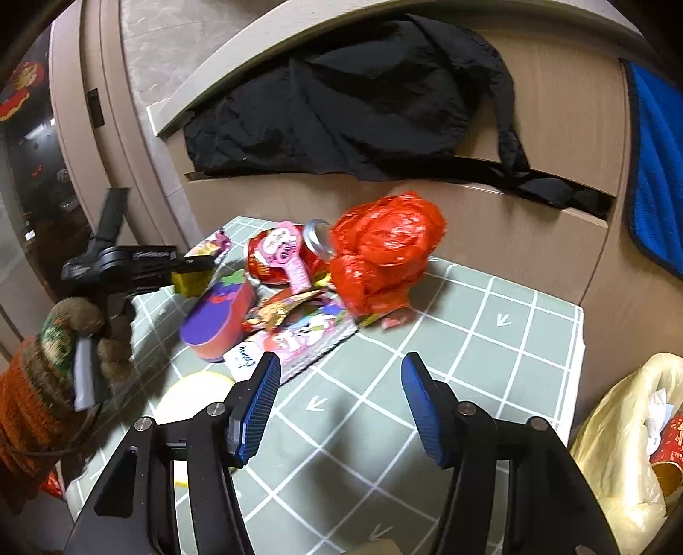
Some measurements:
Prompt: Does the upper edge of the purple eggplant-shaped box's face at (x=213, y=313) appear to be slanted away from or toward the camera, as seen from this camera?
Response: Away

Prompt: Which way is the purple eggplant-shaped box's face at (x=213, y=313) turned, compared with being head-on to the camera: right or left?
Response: Left

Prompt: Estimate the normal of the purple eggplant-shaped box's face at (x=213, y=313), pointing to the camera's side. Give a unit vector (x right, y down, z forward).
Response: x=-0.23, y=-0.75, z=-0.62

